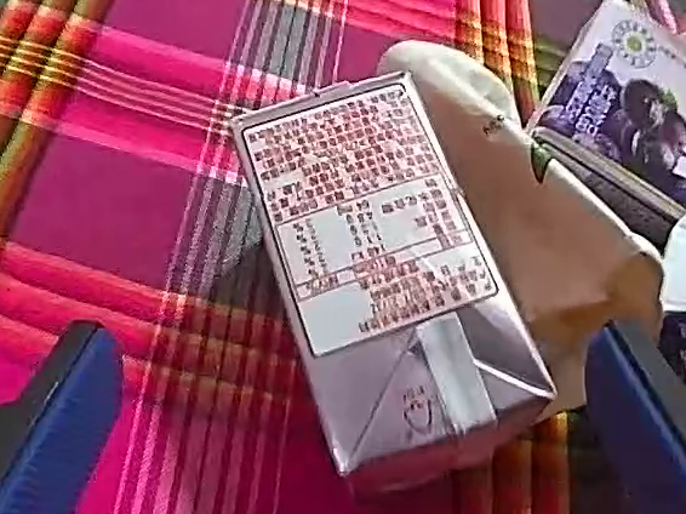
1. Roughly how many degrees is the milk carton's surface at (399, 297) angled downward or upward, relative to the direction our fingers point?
Upward by 40°.
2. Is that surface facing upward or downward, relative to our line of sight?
Upward.
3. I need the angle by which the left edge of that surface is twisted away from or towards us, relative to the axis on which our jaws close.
Away from us by 4°.
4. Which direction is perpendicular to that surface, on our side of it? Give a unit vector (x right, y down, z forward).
(-0.07, -0.26, -0.96)
